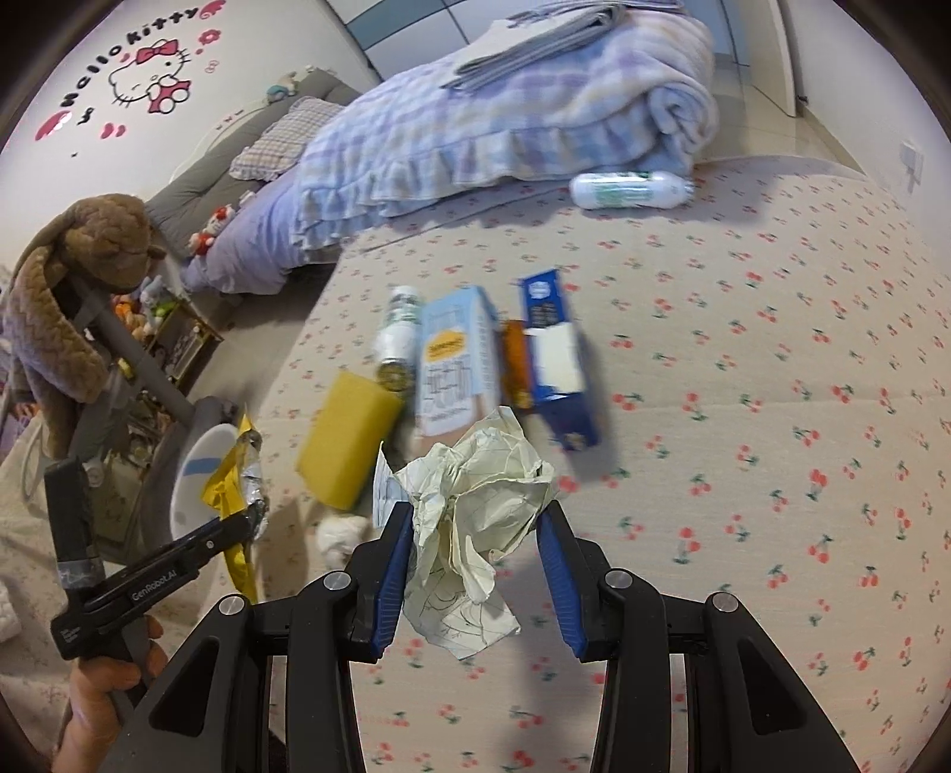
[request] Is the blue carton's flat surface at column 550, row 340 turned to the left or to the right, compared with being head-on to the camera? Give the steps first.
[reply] Normal (right, down, forward): [-0.40, -0.52, -0.76]
Result: left
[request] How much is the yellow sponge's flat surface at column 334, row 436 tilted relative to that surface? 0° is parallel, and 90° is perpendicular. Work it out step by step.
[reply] Normal (right, down, forward): [-0.52, -0.37, -0.77]
Other normal: [-0.40, -0.52, -0.76]
Result: 11°
